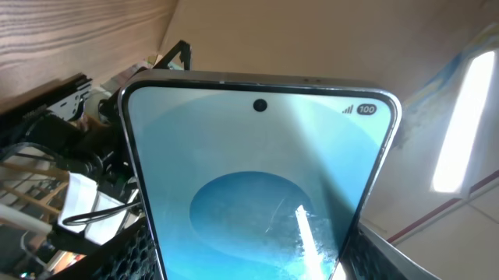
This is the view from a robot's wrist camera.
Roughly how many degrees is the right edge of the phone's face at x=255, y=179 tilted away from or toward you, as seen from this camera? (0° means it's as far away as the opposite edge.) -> 1° away
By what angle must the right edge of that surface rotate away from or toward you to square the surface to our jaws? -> 0°
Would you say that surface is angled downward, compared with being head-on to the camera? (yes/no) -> yes
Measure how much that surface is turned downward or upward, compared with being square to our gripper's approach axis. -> 1° down
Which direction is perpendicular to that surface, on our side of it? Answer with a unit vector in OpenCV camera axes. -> [0.00, 0.46, -0.89]
